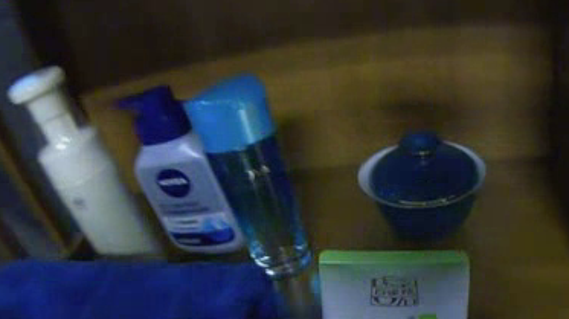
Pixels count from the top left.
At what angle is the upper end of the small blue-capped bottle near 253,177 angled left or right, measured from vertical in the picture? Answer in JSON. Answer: {"direction": "left", "degrees": 21}
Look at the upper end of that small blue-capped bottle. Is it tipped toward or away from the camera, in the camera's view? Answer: toward
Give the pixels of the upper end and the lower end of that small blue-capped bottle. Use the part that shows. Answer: 218,81 and 292,273
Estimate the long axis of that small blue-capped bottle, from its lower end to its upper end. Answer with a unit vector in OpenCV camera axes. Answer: (-0.25, -0.85, -0.47)
